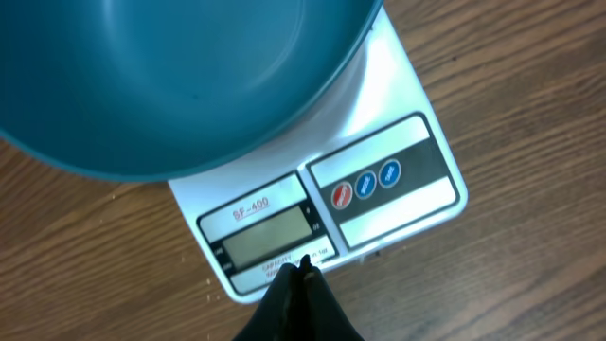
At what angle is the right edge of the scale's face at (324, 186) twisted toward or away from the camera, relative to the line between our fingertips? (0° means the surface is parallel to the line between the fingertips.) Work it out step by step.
Normal (right, down, forward): [-0.09, 0.14, -0.99]
Line between the fingertips: [1.00, 0.01, 0.00]
Result: 5° toward the camera
